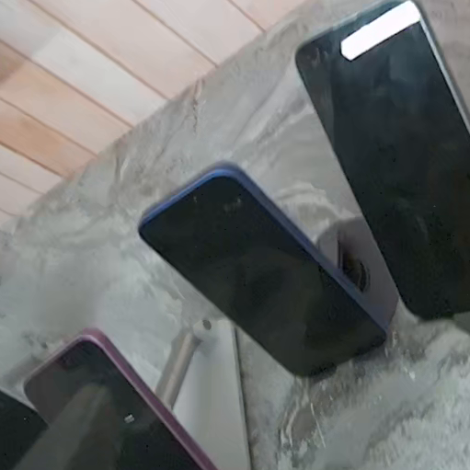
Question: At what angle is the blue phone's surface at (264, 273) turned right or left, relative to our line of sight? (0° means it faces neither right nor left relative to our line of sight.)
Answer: 11 degrees left

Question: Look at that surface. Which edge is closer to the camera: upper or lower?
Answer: upper

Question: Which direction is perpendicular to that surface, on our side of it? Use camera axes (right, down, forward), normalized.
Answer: x=-0.17, y=0.71, z=-0.69

